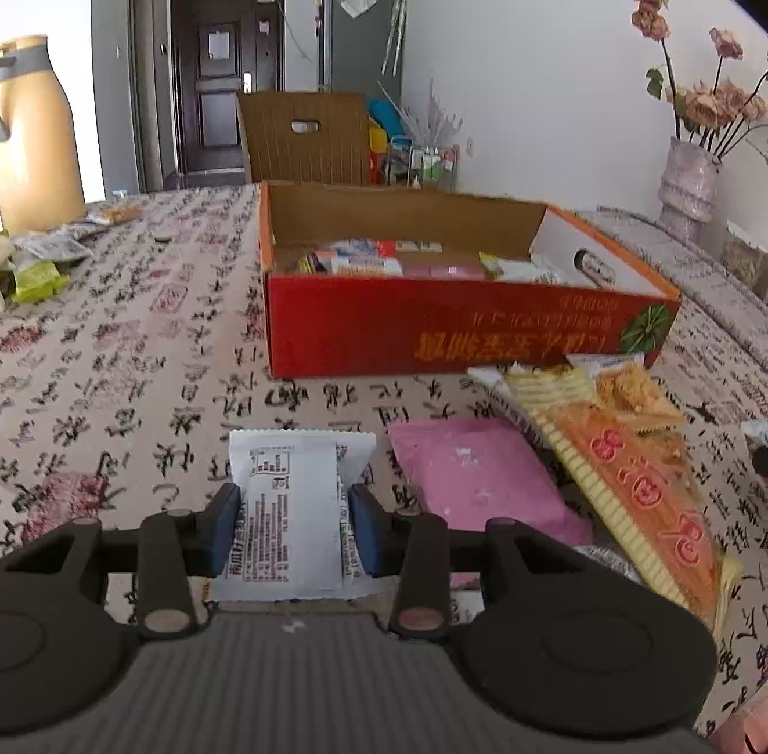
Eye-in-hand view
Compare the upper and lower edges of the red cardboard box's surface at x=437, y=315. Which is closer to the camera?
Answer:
upper
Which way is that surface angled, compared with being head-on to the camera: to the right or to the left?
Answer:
right
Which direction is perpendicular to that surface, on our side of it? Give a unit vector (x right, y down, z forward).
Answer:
x=0.22, y=0.66, z=-0.72
